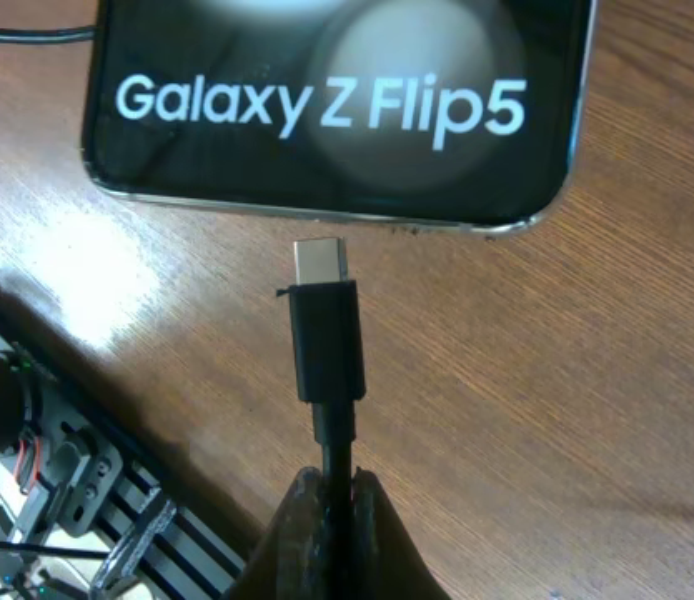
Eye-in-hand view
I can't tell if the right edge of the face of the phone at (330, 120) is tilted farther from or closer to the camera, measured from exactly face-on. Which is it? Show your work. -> Normal (right, down, forward): [-0.23, 0.00, -0.97]
Result: Closer to the camera
